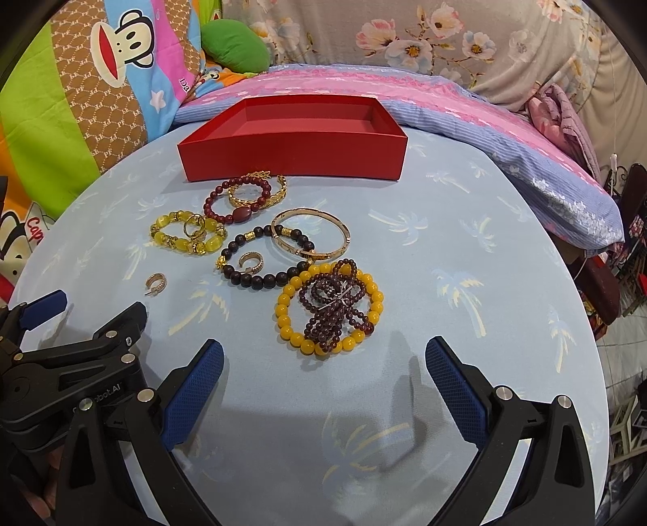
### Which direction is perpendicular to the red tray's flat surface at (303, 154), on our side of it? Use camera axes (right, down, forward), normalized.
(-0.04, 0.76, -0.65)

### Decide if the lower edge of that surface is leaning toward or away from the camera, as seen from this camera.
away from the camera

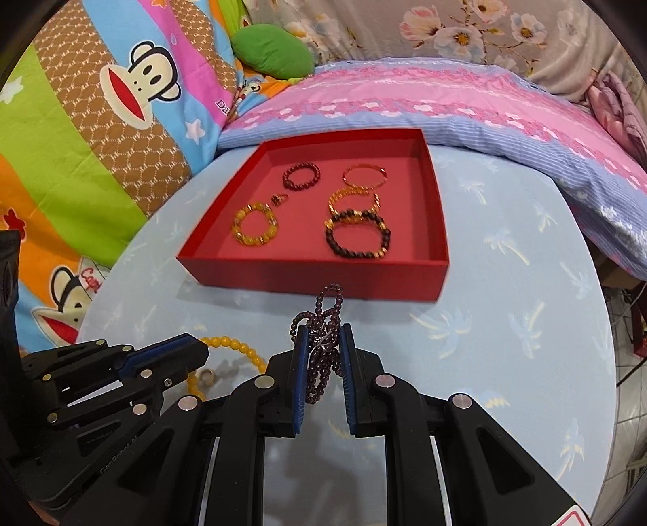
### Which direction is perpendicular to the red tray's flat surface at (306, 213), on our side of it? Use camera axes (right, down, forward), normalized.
(-0.21, -0.61, -0.76)

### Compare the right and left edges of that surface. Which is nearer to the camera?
the right edge

